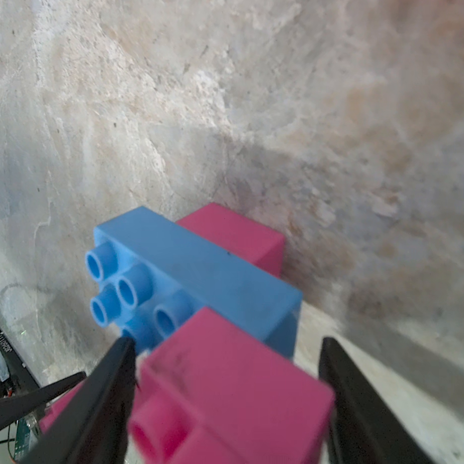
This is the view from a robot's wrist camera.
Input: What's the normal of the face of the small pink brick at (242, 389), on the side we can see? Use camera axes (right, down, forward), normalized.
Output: x=0.03, y=-0.75, z=-0.66
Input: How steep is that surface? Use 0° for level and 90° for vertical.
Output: 81°.
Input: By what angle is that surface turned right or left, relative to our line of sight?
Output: 3° right.
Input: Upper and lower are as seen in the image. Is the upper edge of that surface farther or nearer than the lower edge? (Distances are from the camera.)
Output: Farther.
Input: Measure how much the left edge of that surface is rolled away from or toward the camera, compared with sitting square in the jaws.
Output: 2° toward.
